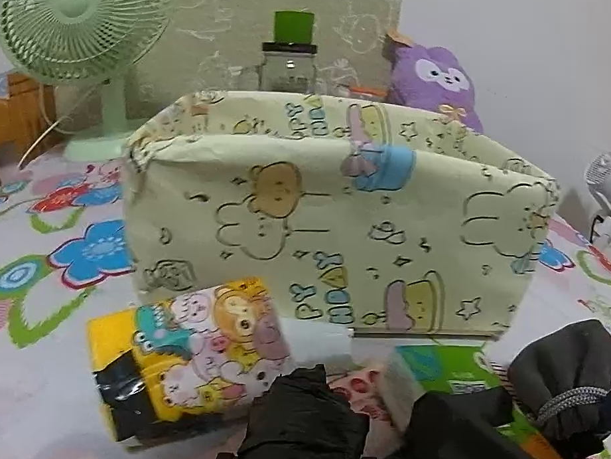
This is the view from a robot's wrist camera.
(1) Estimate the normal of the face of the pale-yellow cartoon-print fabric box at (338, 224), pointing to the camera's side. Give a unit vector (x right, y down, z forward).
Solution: (0.11, 0.45, -0.89)
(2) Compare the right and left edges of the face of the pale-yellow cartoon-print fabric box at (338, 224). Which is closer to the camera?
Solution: Left
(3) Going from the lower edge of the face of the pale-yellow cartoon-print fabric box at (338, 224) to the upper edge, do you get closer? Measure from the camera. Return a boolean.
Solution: True
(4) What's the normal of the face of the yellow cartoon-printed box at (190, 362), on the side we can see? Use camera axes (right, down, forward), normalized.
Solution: (0.19, -0.56, -0.80)
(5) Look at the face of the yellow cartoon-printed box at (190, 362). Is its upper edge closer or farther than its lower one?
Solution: Farther
